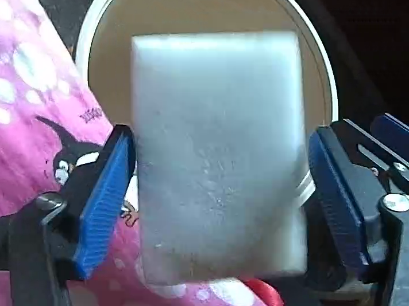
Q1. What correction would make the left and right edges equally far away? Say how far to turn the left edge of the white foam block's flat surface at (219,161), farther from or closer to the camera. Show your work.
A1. Normal (right, down, forward): [-0.04, 0.08, -1.00]
Result: 0 deg.

